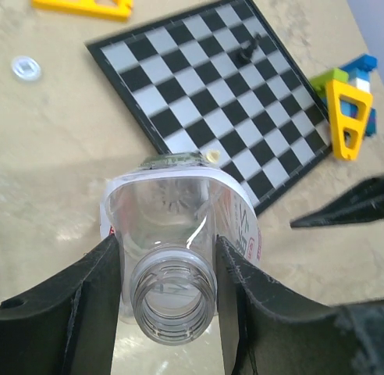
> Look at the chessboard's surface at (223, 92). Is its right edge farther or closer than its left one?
farther
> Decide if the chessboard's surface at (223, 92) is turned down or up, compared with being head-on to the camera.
up
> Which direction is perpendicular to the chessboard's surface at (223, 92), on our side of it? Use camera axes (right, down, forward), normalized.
(0.38, -0.25, -0.89)
